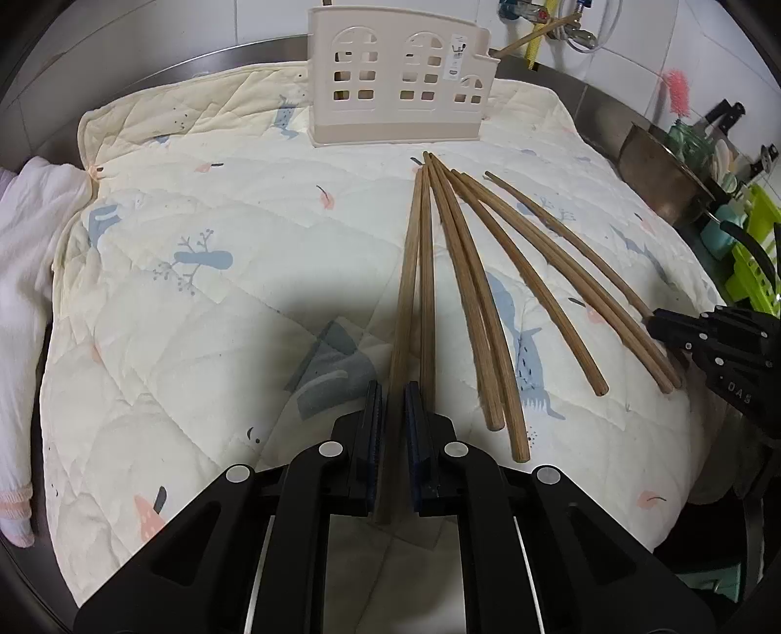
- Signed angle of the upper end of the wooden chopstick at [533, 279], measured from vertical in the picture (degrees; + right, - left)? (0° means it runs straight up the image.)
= -35
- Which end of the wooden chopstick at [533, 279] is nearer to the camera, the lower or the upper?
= The lower end
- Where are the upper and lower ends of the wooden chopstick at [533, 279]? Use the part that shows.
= [447, 173] and [603, 395]
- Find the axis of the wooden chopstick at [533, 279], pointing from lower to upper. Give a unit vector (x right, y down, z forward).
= [-0.34, -0.81, 0.49]
